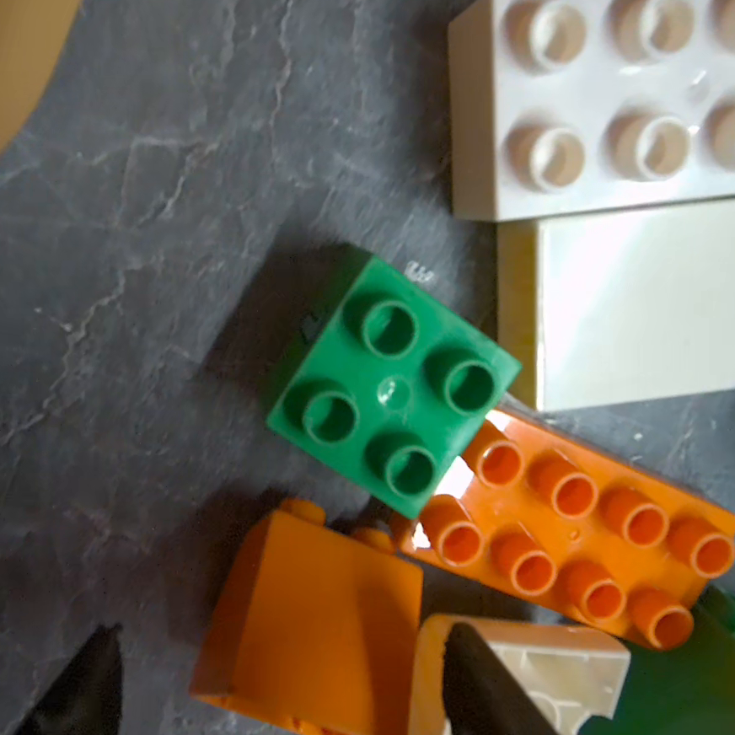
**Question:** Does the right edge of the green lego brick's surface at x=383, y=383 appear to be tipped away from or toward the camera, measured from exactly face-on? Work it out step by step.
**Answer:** Normal (right, down, forward): (0.20, 0.26, -0.94)
Result: away from the camera

